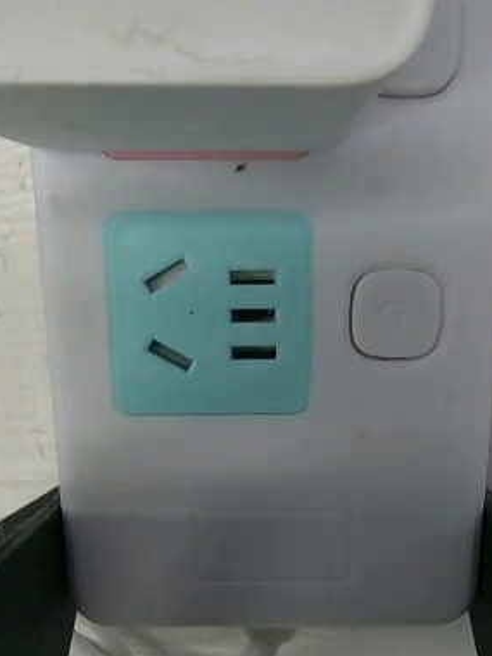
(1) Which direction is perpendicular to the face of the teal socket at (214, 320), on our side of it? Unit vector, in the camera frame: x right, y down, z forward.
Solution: [-0.07, 0.12, -0.99]
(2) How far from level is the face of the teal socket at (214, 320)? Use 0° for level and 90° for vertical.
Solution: 15 degrees
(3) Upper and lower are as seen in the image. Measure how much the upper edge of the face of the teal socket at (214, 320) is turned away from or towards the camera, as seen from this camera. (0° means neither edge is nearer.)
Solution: 7 degrees towards the camera
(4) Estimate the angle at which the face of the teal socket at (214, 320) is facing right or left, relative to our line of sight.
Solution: 6 degrees left
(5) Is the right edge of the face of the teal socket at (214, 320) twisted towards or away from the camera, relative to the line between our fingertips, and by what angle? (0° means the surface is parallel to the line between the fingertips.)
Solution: 1 degree towards the camera
